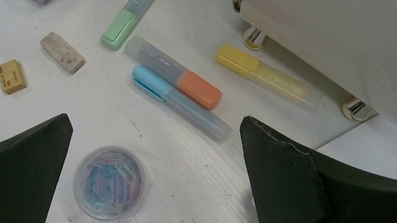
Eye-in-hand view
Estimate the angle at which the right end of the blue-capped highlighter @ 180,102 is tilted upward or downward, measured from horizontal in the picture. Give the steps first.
Ends: right 227,135; left 133,69
Result: 35° downward
